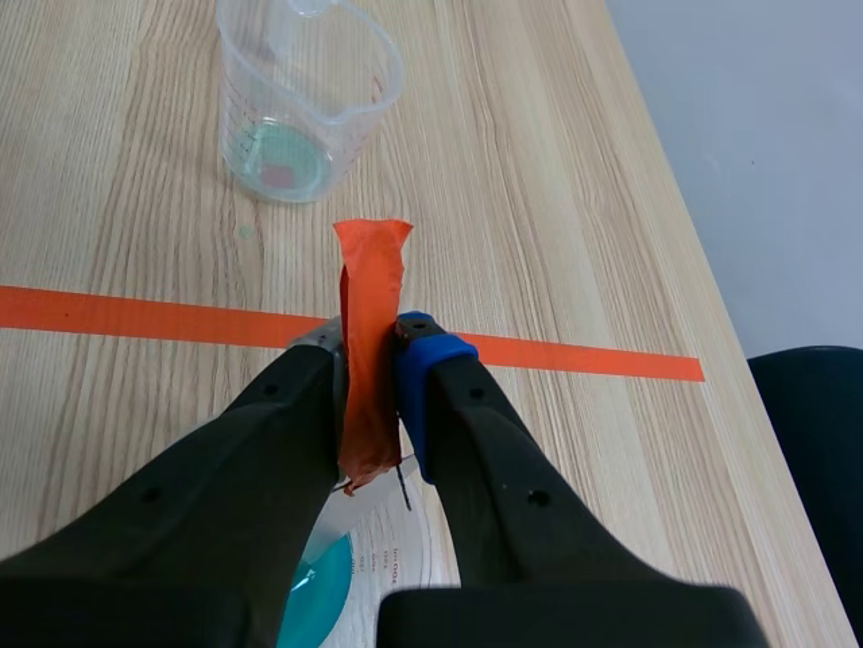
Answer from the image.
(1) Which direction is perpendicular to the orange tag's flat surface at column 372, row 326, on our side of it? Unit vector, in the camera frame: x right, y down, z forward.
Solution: [0.77, 0.09, -0.63]
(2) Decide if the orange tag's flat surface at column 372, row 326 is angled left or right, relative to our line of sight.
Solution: right
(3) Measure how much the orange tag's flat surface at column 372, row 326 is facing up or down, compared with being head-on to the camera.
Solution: 7 deg down
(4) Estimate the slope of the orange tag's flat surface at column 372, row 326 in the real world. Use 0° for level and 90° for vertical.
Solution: 38 deg
